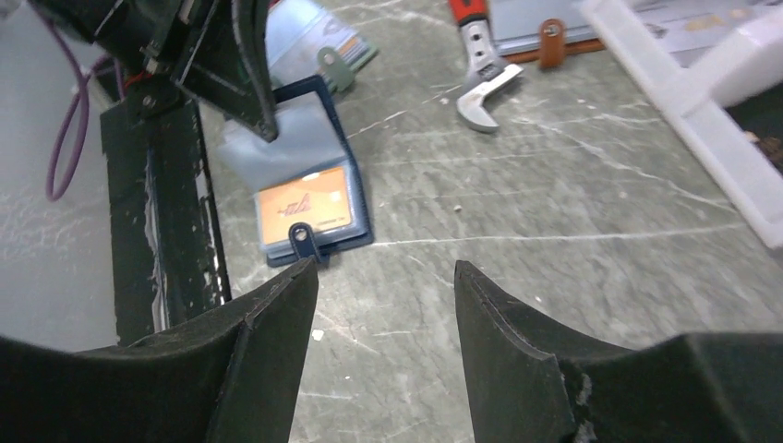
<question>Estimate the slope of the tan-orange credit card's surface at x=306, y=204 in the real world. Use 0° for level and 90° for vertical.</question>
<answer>7 degrees</answer>
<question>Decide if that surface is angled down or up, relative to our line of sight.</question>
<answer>Up</answer>
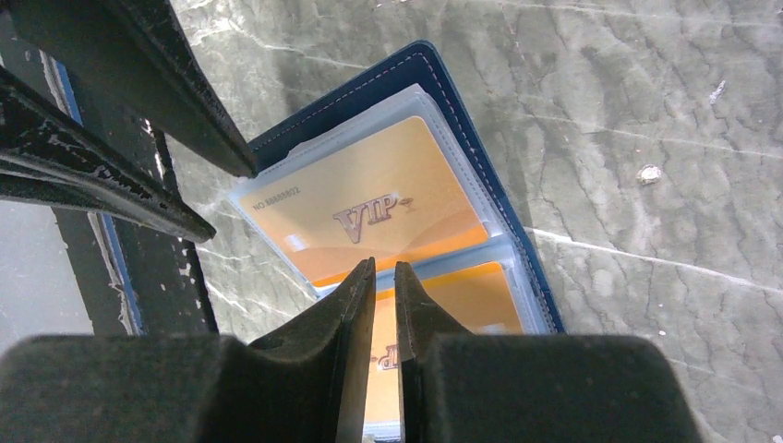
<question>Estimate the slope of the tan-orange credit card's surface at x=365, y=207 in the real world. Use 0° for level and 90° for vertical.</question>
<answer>20 degrees</answer>
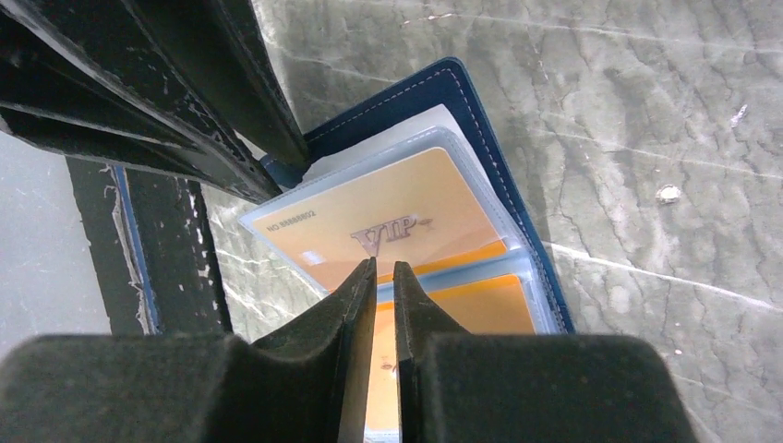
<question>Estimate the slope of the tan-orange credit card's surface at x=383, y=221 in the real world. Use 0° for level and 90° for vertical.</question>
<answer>30 degrees</answer>
